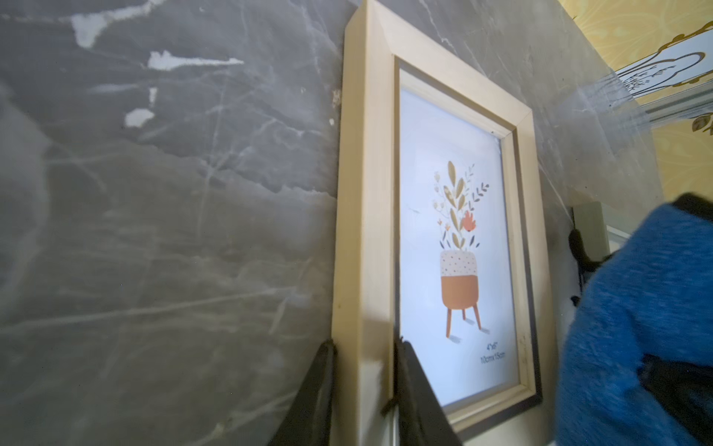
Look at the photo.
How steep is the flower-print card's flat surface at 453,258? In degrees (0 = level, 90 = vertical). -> 1 deg
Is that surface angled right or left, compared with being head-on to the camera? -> right
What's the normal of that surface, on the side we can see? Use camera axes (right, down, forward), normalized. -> [0.51, -0.12, -0.85]
